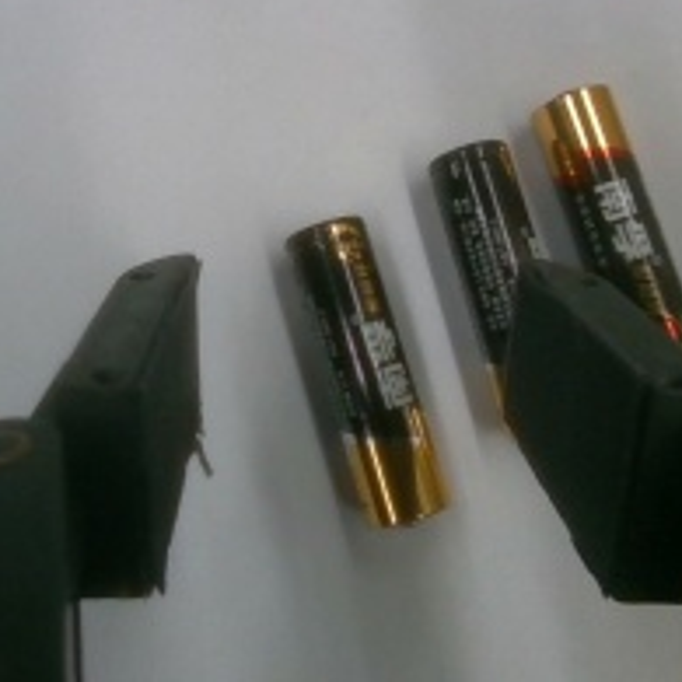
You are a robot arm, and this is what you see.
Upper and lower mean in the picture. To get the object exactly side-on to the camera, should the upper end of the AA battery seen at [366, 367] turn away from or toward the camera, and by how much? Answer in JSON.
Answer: {"turn": "none", "degrees": 0}
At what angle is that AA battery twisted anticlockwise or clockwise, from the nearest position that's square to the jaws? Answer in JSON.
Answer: {"direction": "anticlockwise", "degrees": 19}
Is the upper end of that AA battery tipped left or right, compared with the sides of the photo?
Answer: left
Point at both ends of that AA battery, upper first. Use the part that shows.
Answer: [321, 223] and [413, 521]
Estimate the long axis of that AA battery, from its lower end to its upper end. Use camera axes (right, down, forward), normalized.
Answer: (-0.29, -0.96, 0.04)
